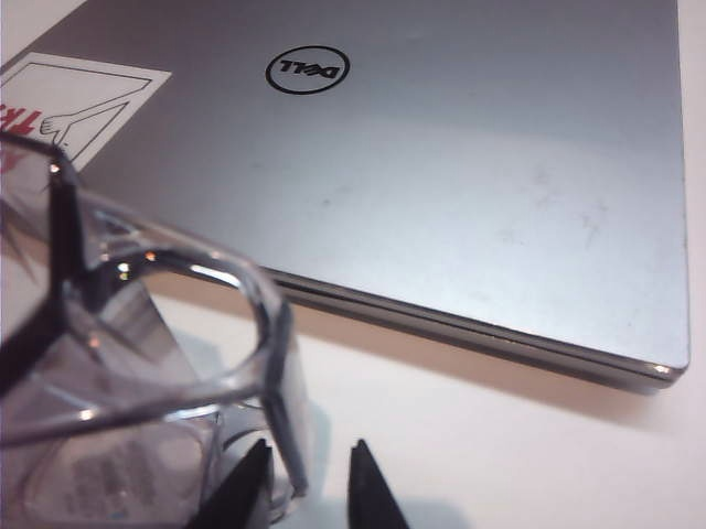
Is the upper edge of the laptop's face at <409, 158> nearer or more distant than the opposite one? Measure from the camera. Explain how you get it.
Normal (right, down, forward): [-0.08, -0.59, -0.80]
Result: More distant
